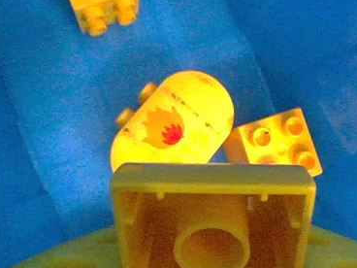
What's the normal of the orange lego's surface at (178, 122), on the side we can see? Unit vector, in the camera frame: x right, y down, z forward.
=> x=0.05, y=-0.06, z=-1.00
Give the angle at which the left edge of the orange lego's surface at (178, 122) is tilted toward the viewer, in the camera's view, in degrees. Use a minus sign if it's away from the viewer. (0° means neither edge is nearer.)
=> 3
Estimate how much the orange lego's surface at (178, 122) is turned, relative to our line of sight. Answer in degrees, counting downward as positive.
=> -5
